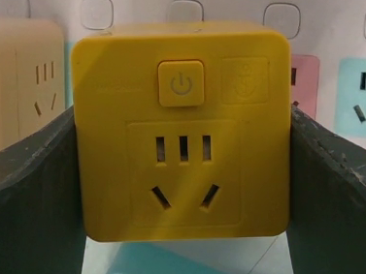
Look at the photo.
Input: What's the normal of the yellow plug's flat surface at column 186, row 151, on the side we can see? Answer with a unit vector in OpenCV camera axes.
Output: x=0.00, y=0.26, z=-0.96
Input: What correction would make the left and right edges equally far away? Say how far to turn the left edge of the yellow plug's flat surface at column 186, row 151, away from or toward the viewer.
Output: Turn it away from the viewer by 1 degree
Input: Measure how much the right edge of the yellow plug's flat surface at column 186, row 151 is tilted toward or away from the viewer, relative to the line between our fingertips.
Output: Away from the viewer by 1 degree
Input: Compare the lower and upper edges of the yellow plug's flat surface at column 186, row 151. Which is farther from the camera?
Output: The lower edge
